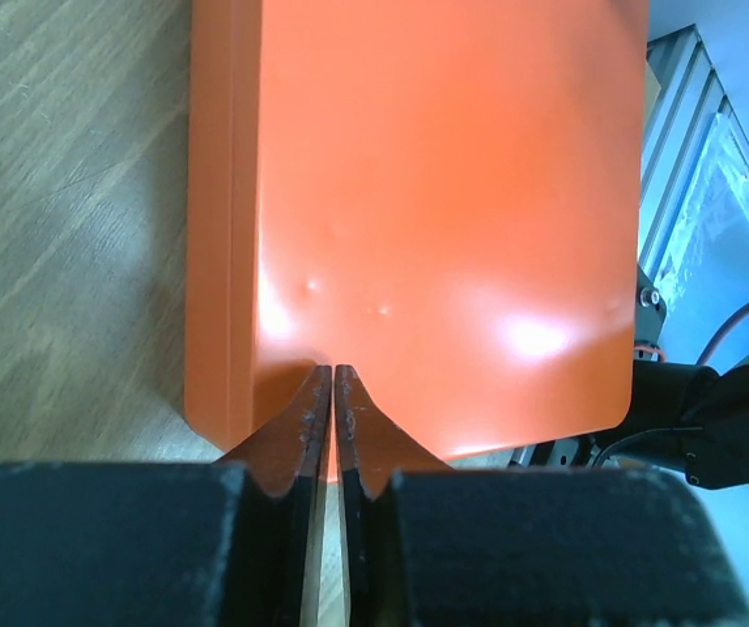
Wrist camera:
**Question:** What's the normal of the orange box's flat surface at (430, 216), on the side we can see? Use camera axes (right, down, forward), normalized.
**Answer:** x=0.59, y=0.03, z=-0.81

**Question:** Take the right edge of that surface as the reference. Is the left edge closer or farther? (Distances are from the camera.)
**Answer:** closer

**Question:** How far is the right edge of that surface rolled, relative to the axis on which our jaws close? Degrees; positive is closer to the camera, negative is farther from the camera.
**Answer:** -31

